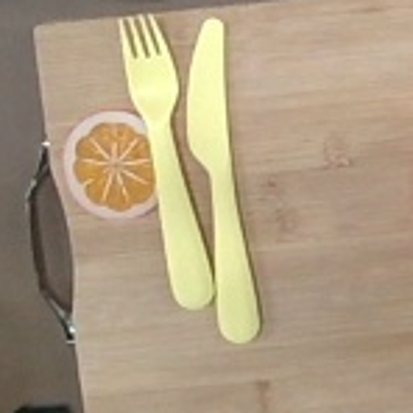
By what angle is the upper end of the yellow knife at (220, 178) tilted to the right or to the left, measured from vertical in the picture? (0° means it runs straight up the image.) to the left by 8°
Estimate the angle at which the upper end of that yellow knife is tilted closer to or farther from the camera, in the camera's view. closer to the camera by 11°
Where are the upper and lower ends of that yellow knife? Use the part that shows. (197, 19) and (243, 342)
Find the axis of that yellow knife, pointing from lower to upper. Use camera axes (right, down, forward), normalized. (-0.15, -0.96, -0.21)
